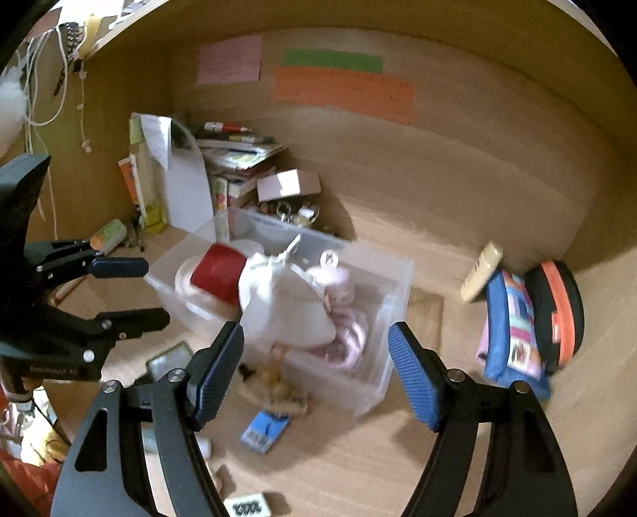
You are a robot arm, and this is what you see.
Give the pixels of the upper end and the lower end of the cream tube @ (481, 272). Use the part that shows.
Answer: (498, 245) and (462, 299)
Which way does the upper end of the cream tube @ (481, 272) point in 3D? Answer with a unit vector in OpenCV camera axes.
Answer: (0.10, -0.74, -0.67)
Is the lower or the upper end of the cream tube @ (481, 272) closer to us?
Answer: Upper
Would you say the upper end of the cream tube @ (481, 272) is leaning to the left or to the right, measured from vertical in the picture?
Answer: Right
